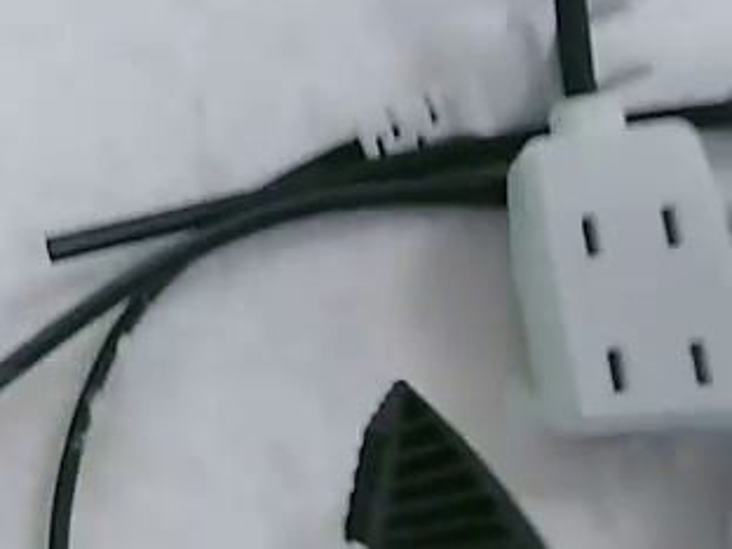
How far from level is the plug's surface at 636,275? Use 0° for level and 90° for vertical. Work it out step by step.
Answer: Normal (right, down, forward): x=0.02, y=-0.21, z=-0.98
Up: x=0.07, y=-0.28, z=-0.96
Result: 5 degrees
